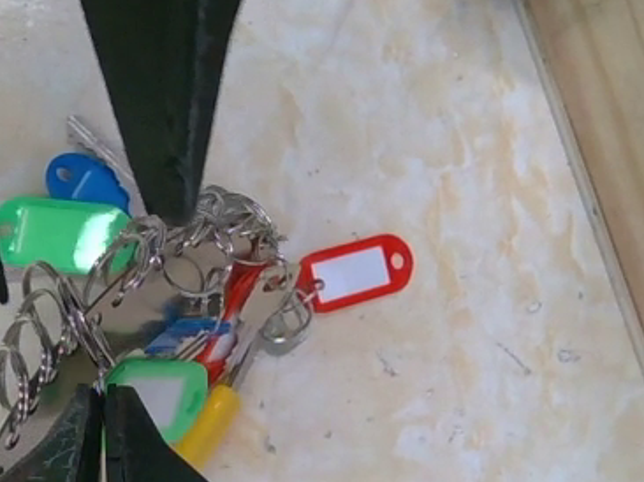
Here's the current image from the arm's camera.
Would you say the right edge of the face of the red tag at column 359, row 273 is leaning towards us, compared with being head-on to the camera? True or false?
False

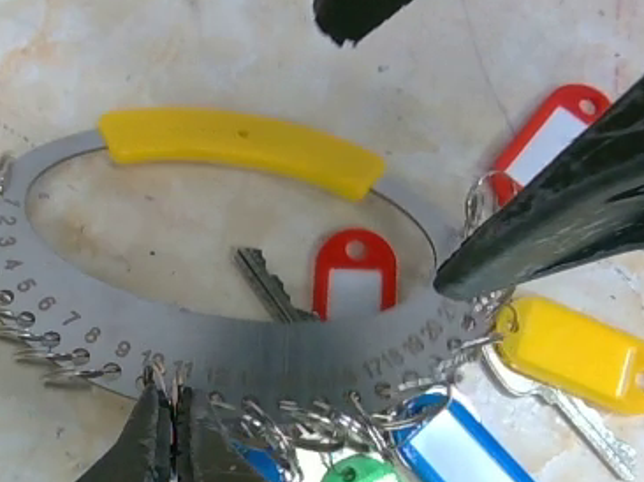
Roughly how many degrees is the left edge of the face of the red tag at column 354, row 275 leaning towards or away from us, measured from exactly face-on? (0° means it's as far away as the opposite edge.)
Towards us by 14 degrees

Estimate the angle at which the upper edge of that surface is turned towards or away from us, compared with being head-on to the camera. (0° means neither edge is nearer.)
Away from us by 16 degrees

